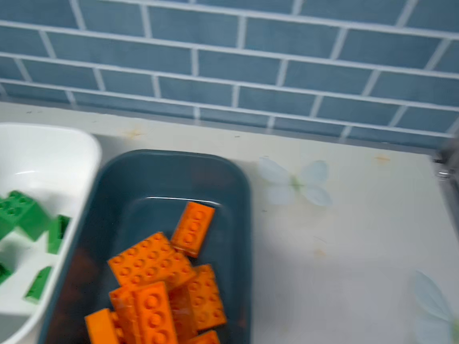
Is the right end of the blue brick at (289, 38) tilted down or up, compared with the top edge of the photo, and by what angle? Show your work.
Ends: right (334, 43); left (245, 32)
Result: 7 deg down.

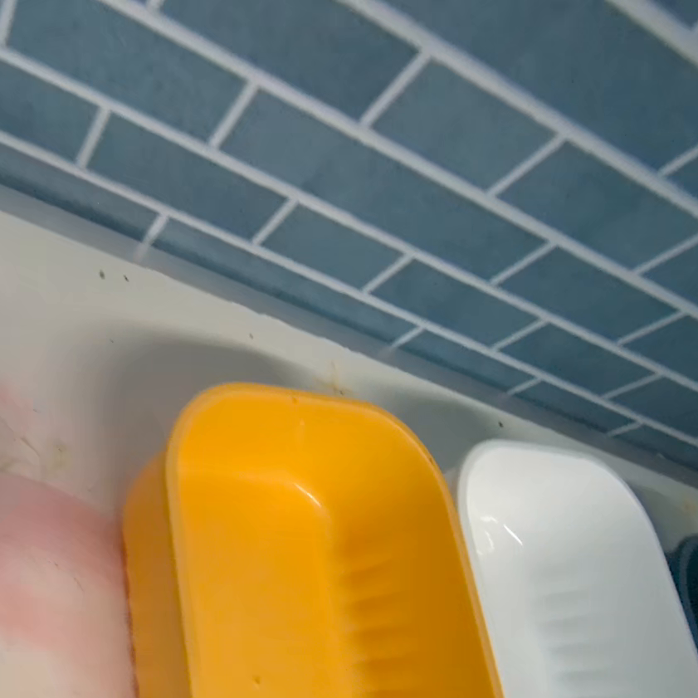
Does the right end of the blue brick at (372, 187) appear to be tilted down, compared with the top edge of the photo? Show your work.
Ends: right (519, 266); left (238, 114)
Result: Yes.

